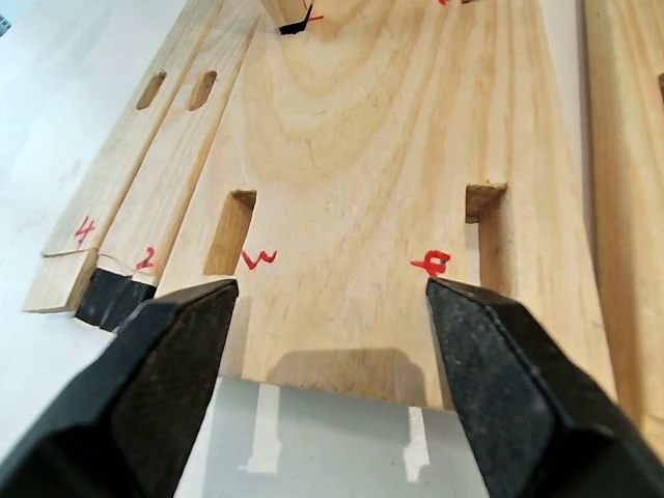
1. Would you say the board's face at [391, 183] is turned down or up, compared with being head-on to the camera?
Up
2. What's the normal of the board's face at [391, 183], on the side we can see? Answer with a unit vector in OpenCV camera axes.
(-0.23, -0.42, -0.88)
